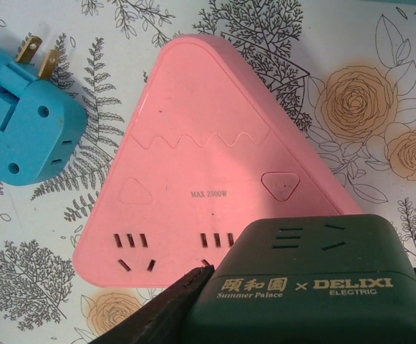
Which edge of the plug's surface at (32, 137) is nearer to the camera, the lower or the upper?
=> the upper edge
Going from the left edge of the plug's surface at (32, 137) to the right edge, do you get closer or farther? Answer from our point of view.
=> closer
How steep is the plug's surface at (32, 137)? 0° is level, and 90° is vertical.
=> 1°
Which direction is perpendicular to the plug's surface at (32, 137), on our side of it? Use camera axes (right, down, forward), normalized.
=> (-0.33, 0.21, -0.92)
